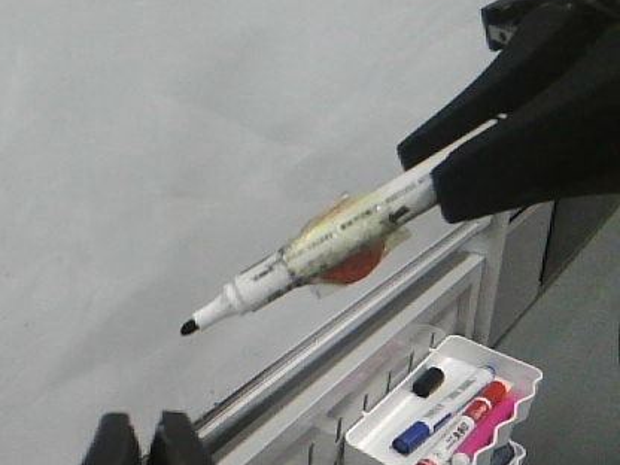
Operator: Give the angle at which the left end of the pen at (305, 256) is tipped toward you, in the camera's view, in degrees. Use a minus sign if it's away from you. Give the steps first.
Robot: Ends: left (181, 333); right (440, 172)
Axis, right to left (right, down, forward): x=-0.84, y=0.54, z=-0.06
Result: 2
